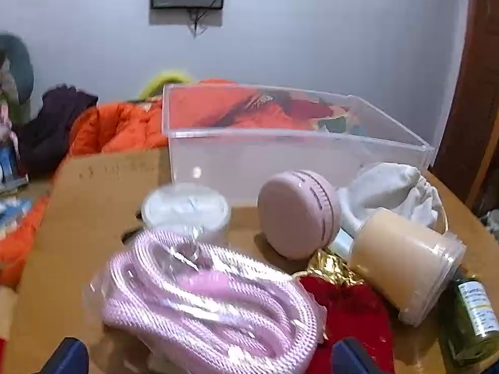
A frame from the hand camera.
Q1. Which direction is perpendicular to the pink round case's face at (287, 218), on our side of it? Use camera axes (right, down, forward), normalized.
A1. x=-0.74, y=0.21, z=-0.64

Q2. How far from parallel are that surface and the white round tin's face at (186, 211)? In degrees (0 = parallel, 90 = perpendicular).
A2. 87°

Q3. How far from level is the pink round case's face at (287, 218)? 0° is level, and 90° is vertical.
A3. 86°

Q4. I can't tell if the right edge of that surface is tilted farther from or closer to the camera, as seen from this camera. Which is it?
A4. closer

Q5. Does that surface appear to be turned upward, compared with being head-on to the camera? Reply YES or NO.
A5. NO

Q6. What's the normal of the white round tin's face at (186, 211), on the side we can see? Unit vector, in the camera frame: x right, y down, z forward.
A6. x=0.15, y=-0.83, z=-0.54

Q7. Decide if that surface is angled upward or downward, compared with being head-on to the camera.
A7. up

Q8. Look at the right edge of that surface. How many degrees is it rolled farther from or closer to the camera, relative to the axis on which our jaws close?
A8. 3° farther

